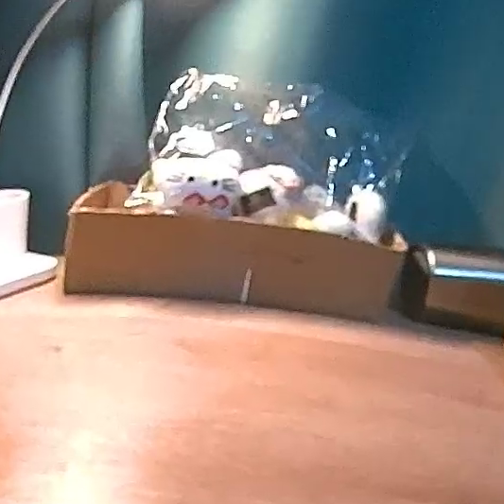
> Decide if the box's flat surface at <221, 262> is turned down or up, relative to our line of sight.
Down.
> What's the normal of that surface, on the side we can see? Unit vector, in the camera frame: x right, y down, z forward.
x=0.01, y=0.18, z=-0.98
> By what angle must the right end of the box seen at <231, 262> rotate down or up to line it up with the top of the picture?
Turn it 9° up.
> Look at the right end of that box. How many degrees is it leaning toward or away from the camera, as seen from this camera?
0°.
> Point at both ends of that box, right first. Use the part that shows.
<399, 297> and <61, 246>
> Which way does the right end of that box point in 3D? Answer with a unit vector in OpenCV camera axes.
x=0.98, y=0.21, z=0.03
